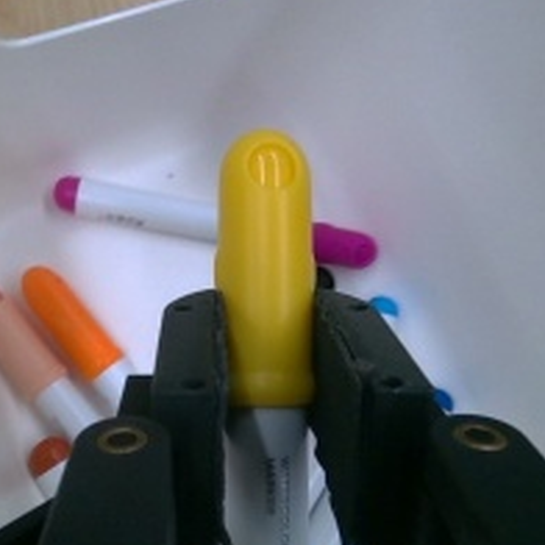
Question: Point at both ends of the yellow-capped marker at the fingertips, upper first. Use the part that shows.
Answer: (276, 131) and (266, 407)

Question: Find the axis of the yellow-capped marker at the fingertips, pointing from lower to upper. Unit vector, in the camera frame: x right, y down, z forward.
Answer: (0.03, -0.95, 0.30)

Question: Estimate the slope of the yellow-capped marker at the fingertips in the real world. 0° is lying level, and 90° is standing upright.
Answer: 2 deg

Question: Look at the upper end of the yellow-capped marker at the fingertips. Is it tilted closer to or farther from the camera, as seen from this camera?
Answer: farther from the camera

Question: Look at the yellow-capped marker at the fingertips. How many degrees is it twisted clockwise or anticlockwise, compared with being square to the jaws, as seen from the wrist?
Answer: clockwise by 4 deg

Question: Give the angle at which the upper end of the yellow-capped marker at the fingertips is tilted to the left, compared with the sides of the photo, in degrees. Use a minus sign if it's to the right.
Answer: -2

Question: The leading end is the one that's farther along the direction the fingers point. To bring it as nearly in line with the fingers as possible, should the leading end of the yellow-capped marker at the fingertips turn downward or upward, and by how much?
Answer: turn it downward by 58 deg

